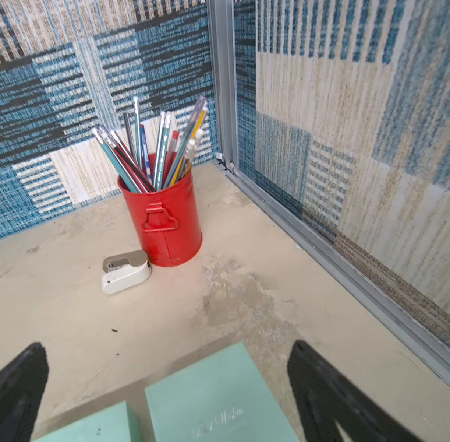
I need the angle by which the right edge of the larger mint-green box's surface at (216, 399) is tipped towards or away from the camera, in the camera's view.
3° towards the camera.
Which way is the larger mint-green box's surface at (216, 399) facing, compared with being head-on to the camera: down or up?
Up.
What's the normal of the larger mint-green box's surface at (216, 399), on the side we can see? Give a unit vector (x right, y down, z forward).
x=-0.05, y=-0.77, z=-0.63
